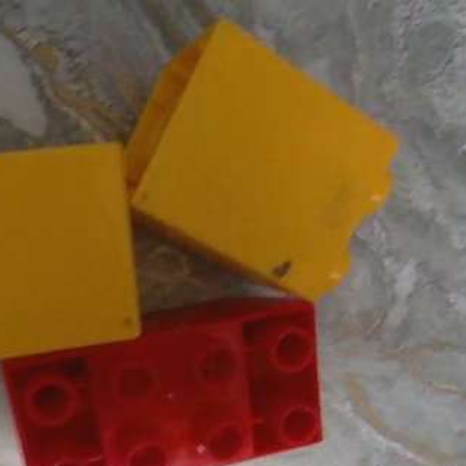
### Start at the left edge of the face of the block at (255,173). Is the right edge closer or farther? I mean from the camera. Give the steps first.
Normal (right, down, forward): x=0.37, y=0.05, z=-0.93
Result: Farther.

